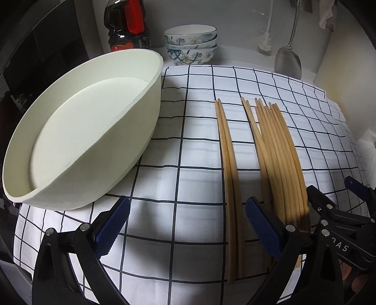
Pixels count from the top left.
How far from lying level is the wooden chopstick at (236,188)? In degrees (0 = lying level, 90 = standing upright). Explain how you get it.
Ends: lower (240,278); upper (219,98)
Axis, upper to lower (right, down, forward): [-0.01, 0.84, -0.54]
Up: [-0.01, -0.55, -0.83]
Result: 1°
